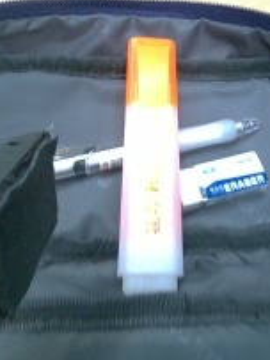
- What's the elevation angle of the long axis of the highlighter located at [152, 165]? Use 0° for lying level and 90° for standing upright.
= 2°
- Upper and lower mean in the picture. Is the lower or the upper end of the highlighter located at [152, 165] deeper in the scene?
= upper
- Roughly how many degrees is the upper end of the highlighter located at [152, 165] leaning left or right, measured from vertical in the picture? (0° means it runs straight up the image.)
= right by 1°
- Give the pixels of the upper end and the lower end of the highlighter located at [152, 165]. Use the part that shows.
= [153, 38] and [150, 293]
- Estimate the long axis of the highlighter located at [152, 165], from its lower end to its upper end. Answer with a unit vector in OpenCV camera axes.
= [0.03, -0.92, 0.39]
